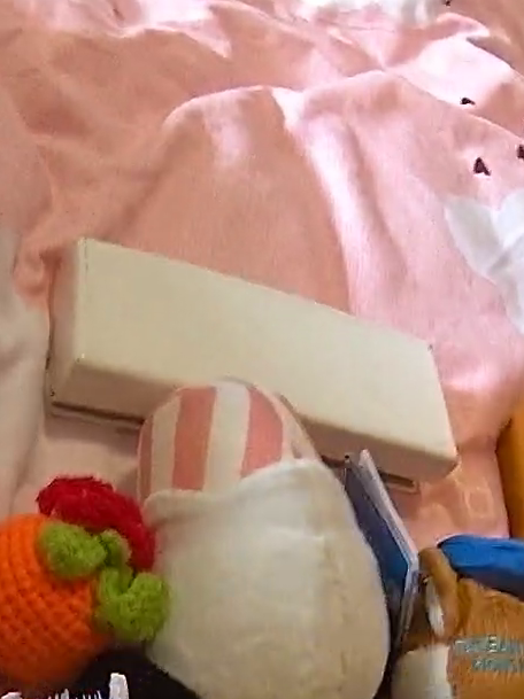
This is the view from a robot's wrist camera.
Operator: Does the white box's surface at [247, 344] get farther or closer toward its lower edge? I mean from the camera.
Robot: Closer.
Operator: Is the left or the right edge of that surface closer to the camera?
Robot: The left edge.
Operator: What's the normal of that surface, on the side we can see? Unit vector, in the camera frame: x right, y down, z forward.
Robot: x=0.50, y=-0.63, z=-0.59
